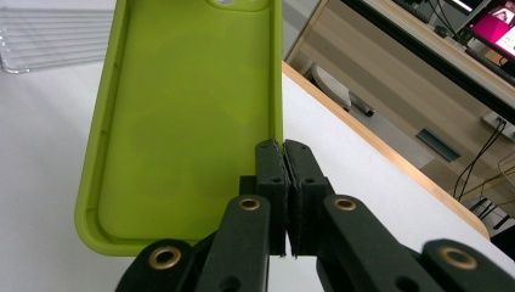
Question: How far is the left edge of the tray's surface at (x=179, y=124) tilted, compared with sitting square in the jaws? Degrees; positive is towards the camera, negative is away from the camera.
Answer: 3

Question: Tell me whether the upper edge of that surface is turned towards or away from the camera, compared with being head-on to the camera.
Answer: Away from the camera.

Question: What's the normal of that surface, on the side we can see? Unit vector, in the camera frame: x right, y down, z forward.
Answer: x=0.07, y=-0.23, z=-0.97

